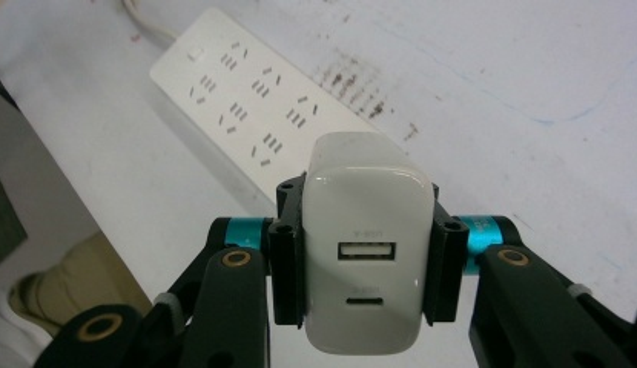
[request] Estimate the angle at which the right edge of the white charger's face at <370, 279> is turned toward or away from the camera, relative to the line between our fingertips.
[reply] toward the camera by 2 degrees
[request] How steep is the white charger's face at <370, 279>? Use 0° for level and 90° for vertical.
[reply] 32 degrees
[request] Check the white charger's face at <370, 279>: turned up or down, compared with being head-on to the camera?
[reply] down
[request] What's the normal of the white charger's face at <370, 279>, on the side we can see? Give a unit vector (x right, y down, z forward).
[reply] x=-0.04, y=0.26, z=-0.97
